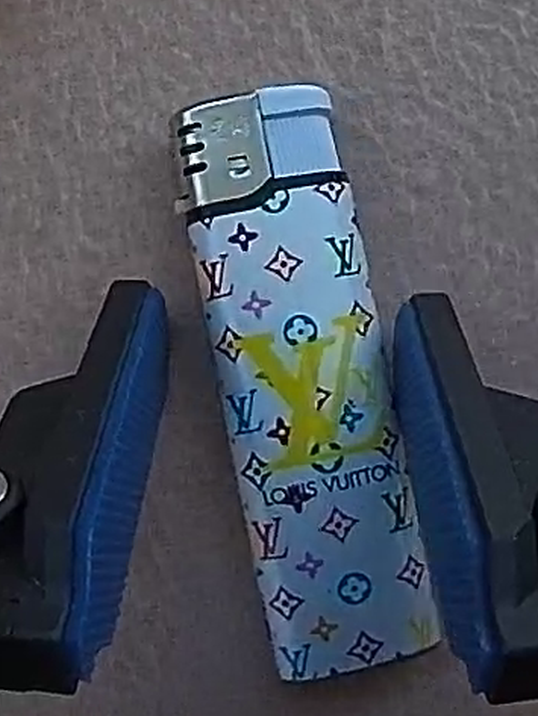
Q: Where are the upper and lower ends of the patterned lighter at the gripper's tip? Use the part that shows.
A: (255, 89) and (360, 671)
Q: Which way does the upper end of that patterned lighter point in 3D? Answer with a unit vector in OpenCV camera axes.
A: x=-0.17, y=-0.98, z=0.04
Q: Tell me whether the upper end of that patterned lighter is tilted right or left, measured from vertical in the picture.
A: left
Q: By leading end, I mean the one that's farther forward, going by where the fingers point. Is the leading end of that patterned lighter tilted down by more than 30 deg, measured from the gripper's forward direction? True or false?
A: false
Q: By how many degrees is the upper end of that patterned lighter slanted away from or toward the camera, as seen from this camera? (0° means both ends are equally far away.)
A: away by 1 deg
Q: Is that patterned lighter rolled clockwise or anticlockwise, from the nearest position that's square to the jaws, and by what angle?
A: anticlockwise by 12 deg
